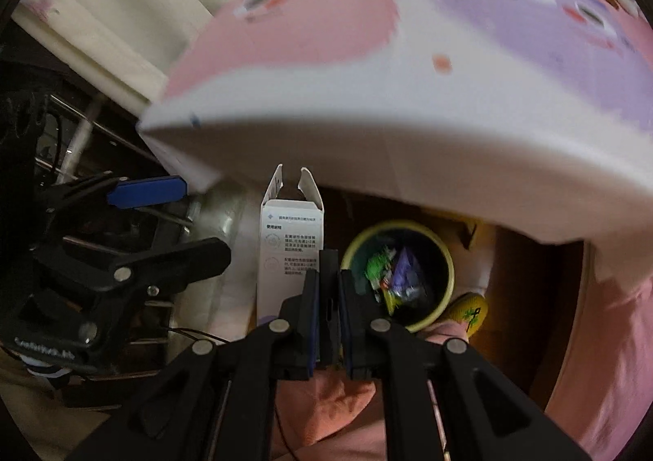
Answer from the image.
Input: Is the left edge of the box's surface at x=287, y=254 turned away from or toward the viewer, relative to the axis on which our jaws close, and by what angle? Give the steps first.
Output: Normal (right, down, forward): x=0.20, y=-0.16, z=-0.97
Line between the fingertips: x=1.00, y=0.00, z=0.00
Result: 11° toward
